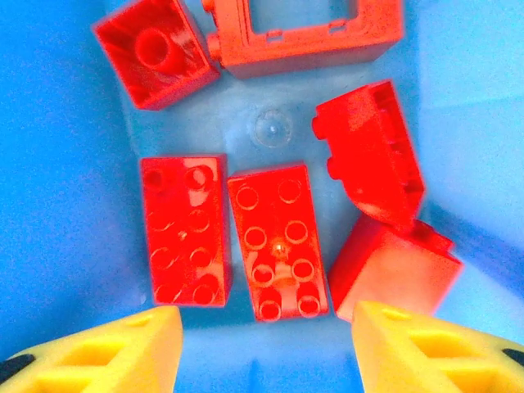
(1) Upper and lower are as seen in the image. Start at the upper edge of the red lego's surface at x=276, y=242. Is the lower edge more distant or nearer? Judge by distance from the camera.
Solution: More distant.
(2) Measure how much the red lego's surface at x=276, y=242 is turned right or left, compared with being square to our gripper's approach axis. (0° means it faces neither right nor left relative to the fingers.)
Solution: 6 degrees left.
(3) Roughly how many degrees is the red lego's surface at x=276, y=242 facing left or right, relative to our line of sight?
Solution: 3 degrees left.
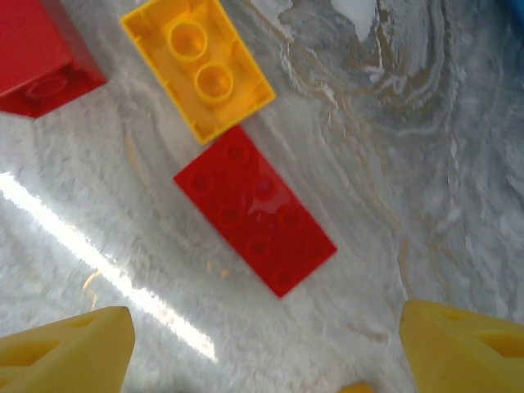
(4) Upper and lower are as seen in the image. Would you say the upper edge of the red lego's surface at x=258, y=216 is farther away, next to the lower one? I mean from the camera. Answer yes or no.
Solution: No.
